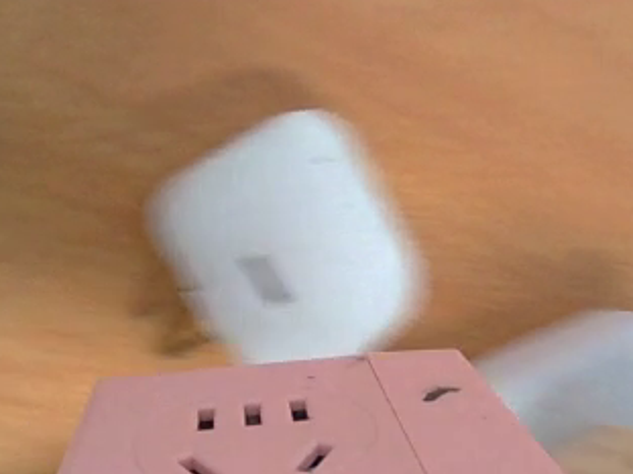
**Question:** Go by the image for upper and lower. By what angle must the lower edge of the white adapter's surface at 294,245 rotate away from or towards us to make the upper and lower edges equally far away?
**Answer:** Turn it 3° away from us.

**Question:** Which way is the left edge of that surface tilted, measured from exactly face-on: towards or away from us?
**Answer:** Towards.

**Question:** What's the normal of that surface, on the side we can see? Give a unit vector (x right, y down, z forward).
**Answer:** x=0.49, y=-0.05, z=-0.87

